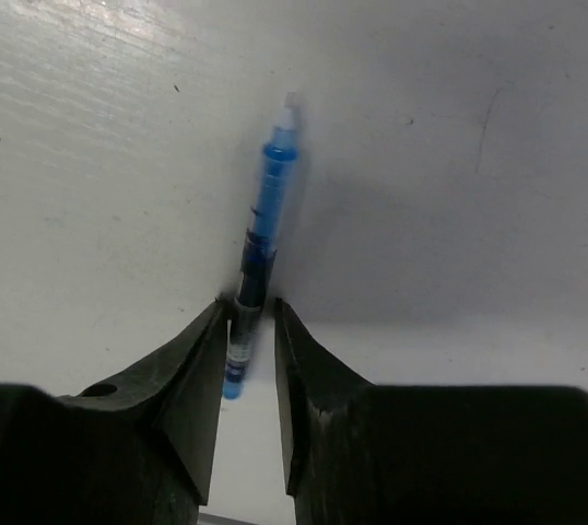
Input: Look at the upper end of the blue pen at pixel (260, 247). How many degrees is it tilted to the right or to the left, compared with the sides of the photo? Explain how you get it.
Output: Ends: upper (291, 93); lower (230, 399)
Result: 11° right
